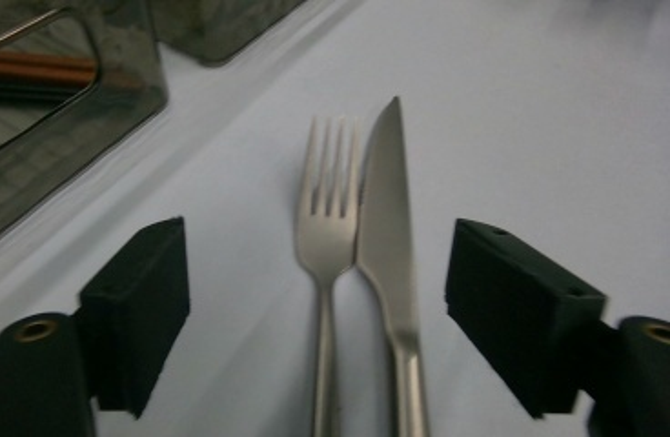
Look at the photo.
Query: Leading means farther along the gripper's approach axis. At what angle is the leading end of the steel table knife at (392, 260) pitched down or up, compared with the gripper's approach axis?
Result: Up by 39°
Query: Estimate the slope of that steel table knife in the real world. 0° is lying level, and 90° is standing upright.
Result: 1°
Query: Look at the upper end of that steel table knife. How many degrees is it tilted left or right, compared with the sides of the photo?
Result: Left by 6°
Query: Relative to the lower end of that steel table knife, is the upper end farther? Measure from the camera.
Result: Yes
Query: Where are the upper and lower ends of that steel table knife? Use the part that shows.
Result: (375, 100) and (409, 436)
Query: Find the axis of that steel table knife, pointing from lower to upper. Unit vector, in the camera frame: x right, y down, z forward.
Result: (-0.01, -0.83, 0.55)
